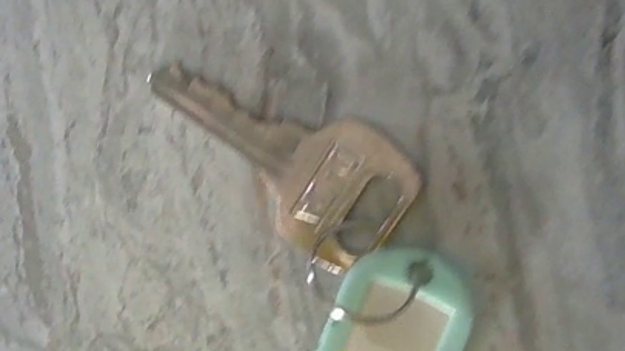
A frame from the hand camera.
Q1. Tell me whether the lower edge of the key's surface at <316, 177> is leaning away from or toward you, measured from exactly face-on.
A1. Away

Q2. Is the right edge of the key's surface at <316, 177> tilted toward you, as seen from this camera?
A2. Yes

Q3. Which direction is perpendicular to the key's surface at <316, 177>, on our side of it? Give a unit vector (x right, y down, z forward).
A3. x=-0.30, y=0.16, z=-0.94

